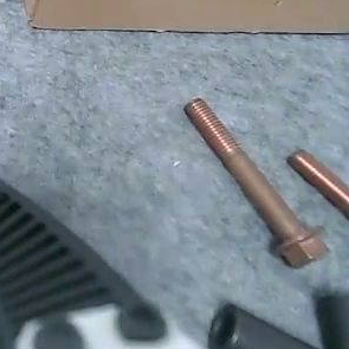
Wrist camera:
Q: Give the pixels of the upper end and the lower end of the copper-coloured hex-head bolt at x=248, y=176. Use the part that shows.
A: x=190, y=101 and x=313, y=261
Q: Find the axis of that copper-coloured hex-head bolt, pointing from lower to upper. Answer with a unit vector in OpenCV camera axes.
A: [-0.51, -0.81, 0.29]
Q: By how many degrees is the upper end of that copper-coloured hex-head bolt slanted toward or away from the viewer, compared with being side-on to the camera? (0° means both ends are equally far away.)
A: 14° away from the viewer.
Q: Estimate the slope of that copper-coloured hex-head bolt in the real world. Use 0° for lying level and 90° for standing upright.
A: 6°.
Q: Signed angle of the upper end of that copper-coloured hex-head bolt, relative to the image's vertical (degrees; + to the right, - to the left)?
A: -38
